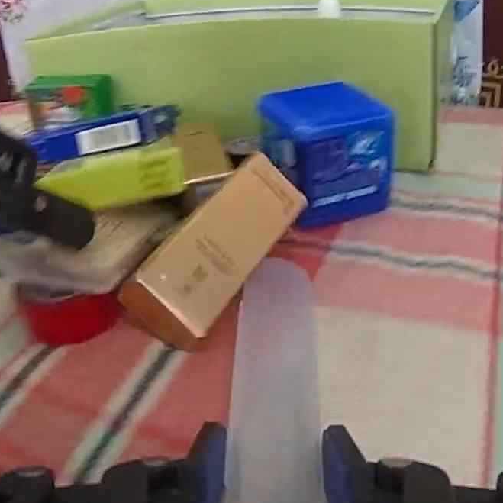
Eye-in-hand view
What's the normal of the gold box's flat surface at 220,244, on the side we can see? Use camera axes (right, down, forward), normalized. x=0.44, y=-0.30, z=-0.85
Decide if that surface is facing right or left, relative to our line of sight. Right
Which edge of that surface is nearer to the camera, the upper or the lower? The lower edge
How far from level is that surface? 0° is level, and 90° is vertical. 48°
